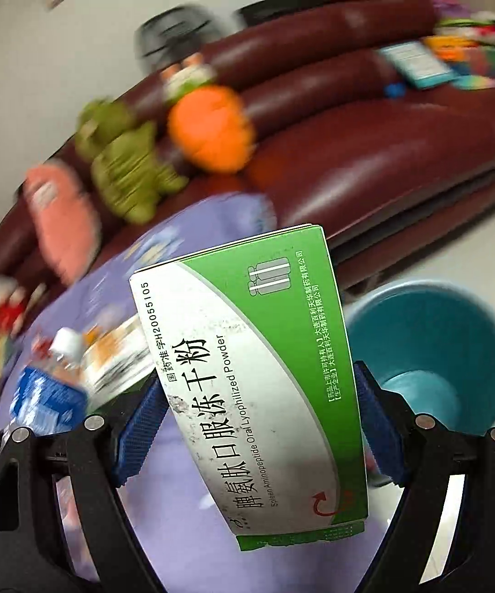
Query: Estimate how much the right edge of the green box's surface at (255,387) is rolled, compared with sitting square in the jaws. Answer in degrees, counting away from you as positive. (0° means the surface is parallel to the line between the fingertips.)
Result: -4
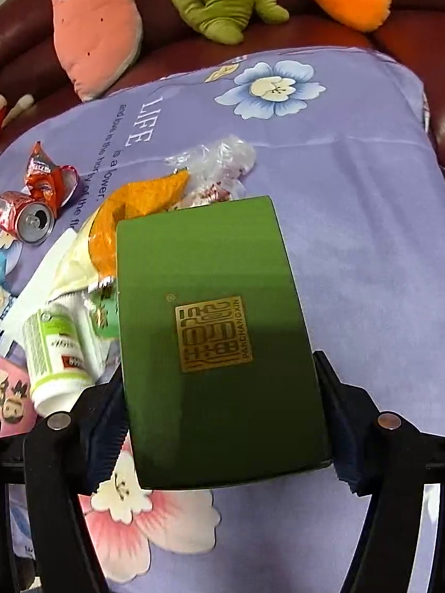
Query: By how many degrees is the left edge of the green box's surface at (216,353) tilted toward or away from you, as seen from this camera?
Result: away by 5°
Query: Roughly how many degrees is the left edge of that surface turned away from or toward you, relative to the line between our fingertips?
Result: away by 4°
